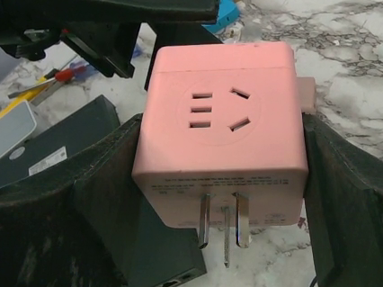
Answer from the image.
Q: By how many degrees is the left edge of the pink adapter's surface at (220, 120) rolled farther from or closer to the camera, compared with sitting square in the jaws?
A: 2 degrees farther from the camera.
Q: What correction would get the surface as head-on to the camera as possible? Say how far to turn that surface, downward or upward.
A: Turn it 33 degrees downward.
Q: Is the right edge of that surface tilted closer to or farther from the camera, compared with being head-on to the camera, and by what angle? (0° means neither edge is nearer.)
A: 7 degrees closer to the camera.
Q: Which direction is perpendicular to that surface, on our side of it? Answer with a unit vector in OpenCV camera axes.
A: x=-0.17, y=-0.50, z=-0.85
